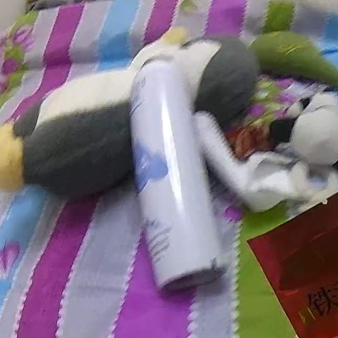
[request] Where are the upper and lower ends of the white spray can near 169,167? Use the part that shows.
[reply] 156,49 and 195,286
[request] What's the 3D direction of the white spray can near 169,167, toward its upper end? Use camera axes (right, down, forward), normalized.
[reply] x=-0.18, y=-0.86, z=0.48
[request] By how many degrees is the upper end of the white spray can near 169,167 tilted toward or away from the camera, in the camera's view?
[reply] Away by 32 degrees
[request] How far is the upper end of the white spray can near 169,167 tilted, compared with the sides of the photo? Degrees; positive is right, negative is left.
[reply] -9
